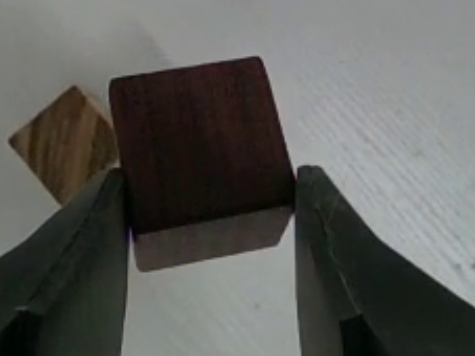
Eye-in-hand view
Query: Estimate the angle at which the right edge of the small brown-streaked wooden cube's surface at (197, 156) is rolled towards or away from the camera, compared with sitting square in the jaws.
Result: 7° away from the camera
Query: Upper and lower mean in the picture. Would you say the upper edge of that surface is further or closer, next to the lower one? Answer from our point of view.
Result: further
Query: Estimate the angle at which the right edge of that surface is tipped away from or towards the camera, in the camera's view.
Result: 3° away from the camera
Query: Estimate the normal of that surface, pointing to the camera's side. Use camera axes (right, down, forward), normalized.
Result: (0.10, -0.26, -0.96)
